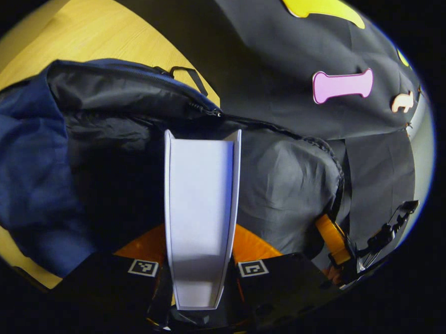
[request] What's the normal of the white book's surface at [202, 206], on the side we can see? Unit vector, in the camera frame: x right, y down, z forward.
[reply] (0.19, 0.04, -0.98)
